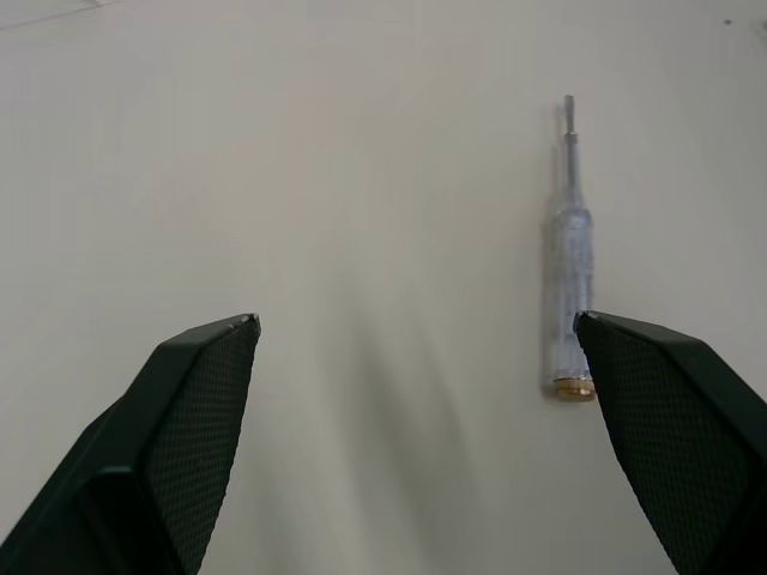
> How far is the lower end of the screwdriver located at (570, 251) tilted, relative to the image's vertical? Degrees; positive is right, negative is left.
-2
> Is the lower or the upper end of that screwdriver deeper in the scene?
upper
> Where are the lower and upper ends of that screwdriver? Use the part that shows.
(564, 400) and (575, 95)
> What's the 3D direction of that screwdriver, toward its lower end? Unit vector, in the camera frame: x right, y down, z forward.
(-0.17, 0.92, -0.34)
